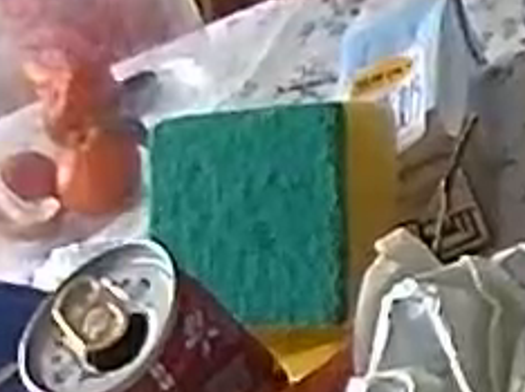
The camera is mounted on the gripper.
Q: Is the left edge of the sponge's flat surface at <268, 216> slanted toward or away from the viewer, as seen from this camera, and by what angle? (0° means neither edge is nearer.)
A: 45° away from the viewer
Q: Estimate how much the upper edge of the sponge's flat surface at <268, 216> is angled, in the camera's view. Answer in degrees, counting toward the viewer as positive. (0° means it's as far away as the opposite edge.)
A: 8
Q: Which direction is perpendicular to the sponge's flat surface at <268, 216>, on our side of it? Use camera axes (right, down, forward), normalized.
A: x=-0.71, y=0.08, z=-0.70
